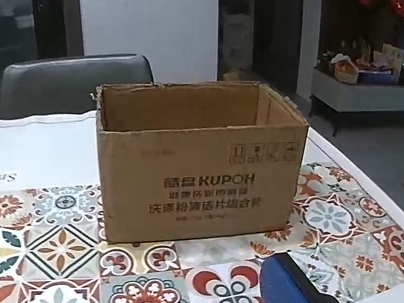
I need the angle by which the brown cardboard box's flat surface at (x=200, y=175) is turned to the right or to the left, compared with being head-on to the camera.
to the right by 15 degrees

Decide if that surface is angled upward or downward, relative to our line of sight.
downward

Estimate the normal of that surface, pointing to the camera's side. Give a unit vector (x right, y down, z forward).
(0.22, 0.50, -0.84)

